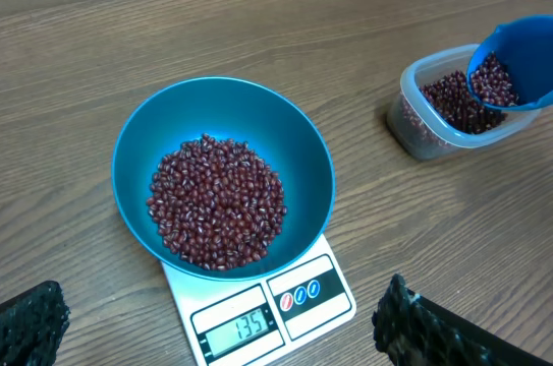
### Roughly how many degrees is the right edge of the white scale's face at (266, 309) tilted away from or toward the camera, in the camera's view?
Away from the camera by 17°.

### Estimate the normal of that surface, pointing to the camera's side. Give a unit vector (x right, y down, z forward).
[0.32, -0.31, -0.90]

